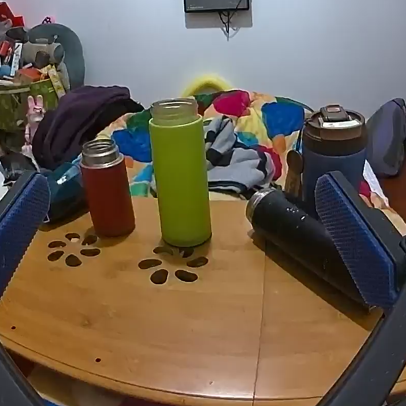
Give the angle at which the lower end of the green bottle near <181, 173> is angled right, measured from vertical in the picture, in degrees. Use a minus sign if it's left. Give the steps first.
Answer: Ends: lower <184, 246>; upper <177, 98>
Result: 3
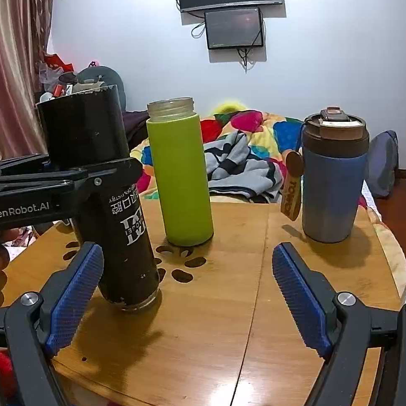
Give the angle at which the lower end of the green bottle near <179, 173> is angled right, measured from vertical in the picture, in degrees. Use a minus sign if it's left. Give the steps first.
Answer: Ends: lower <189, 247>; upper <170, 99>
Result: 7
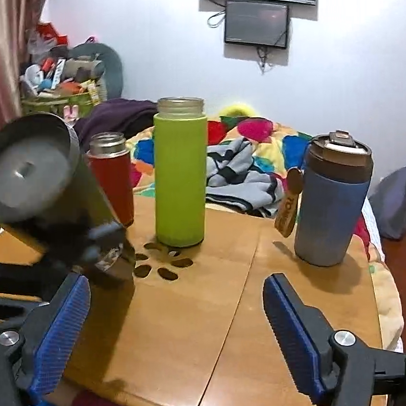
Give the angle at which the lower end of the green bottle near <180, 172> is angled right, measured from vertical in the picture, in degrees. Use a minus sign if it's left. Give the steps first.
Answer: Ends: lower <179, 247>; upper <180, 97>
Result: 0
